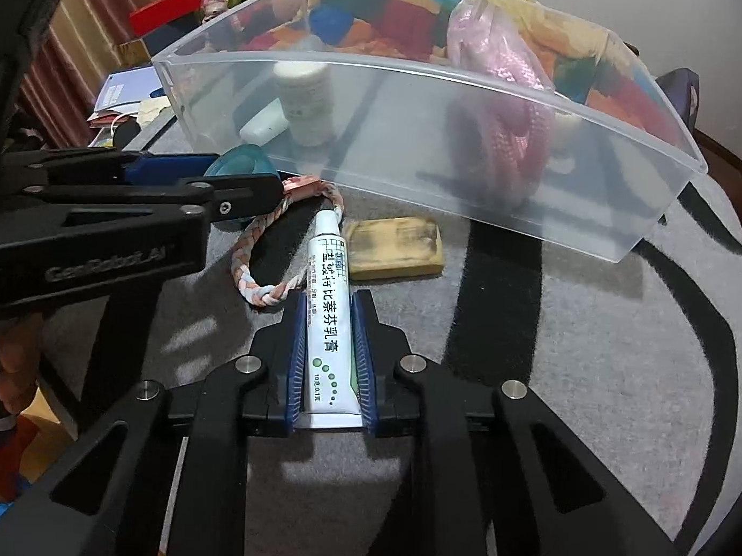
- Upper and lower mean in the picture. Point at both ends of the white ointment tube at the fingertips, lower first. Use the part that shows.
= (330,429) and (327,205)
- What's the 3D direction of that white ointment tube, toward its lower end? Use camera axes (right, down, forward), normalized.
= (0.09, 0.85, -0.51)
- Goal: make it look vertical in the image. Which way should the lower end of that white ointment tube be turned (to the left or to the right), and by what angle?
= turn it 1° to the left
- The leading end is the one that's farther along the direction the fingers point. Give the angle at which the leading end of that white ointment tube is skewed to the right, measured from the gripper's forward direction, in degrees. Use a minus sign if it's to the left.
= 0
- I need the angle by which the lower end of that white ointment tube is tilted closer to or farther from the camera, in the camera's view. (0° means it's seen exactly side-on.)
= 28° closer to the camera
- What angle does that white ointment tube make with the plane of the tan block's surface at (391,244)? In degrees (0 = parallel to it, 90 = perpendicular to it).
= 7°
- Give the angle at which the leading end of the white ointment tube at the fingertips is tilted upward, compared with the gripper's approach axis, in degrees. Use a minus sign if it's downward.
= 34
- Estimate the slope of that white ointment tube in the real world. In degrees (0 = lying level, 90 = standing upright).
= 3°
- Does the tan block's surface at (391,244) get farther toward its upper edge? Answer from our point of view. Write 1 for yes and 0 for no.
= 1
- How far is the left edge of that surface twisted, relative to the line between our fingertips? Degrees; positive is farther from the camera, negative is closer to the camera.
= 8
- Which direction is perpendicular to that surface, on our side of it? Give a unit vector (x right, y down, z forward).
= (0.00, -0.41, -0.91)
